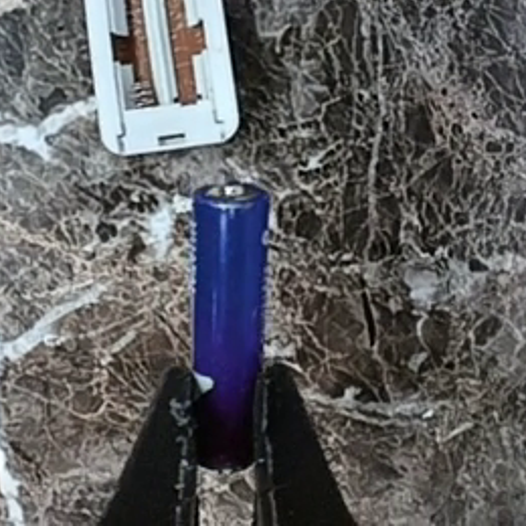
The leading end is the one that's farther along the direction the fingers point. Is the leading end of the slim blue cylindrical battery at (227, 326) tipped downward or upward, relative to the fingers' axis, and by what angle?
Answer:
Upward by 66°
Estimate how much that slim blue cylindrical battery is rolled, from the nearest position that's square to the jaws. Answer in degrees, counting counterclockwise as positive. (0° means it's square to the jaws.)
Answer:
-1
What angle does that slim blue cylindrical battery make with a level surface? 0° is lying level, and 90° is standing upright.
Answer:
10°
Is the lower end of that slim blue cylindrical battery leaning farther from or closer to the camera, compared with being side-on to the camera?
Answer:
Farther from the camera
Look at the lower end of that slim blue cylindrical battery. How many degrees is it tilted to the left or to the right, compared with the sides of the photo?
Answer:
To the left by 1°
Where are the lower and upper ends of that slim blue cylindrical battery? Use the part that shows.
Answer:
(225, 468) and (230, 184)
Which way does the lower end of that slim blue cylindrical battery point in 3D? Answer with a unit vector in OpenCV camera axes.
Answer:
(-0.02, 0.94, 0.34)
